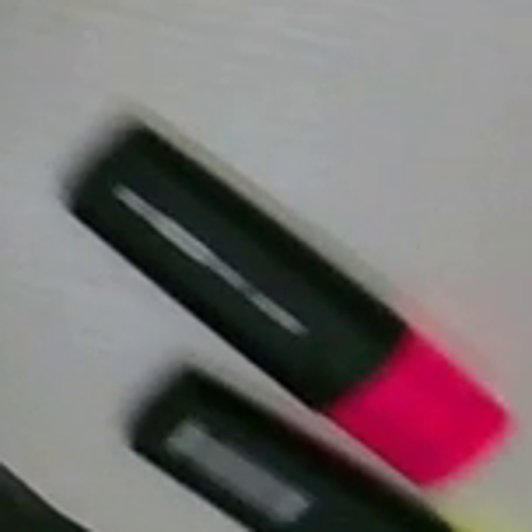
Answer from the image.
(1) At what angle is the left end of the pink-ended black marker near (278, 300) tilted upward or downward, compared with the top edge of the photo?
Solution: up by 39°
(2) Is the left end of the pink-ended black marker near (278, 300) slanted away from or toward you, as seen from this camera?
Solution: toward
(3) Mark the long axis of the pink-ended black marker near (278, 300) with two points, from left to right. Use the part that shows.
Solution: (96, 153) and (478, 463)
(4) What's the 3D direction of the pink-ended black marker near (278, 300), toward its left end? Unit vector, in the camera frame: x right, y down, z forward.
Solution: (-0.71, -0.61, -0.35)
